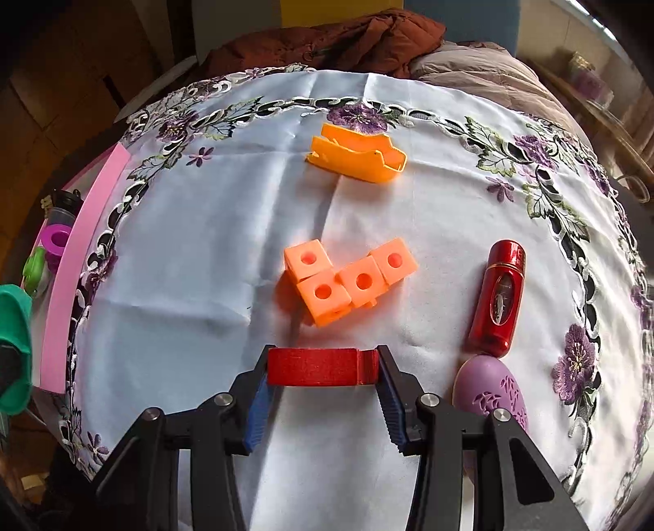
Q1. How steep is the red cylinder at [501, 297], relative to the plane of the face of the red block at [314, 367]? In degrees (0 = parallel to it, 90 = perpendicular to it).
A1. 3°.

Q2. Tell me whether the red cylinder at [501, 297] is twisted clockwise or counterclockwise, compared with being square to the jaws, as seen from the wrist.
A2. Clockwise.

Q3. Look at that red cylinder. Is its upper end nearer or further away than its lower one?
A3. Further away.

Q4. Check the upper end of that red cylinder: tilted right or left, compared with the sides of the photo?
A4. Right.

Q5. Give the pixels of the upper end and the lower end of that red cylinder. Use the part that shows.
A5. [509, 240] and [487, 354]

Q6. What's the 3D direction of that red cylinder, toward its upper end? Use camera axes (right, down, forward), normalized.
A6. x=0.47, y=-0.80, z=0.37

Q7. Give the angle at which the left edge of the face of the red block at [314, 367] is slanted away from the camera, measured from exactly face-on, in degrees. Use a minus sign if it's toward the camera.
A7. 4

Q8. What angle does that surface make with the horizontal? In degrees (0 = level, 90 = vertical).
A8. 4°.

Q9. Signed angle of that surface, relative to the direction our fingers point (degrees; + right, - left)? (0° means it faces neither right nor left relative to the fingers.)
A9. -2

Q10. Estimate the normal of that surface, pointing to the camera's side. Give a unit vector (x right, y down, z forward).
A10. x=-0.02, y=-0.37, z=-0.93

